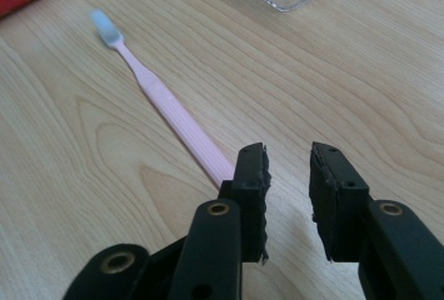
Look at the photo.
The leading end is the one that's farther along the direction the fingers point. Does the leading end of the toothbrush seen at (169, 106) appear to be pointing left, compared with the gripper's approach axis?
yes
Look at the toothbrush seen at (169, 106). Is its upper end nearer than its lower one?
no
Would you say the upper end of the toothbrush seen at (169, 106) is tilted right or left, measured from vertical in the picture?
left
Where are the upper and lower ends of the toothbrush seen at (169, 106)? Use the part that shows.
(92, 11) and (229, 181)
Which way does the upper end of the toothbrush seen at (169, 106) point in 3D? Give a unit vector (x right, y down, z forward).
[-0.57, -0.67, 0.48]
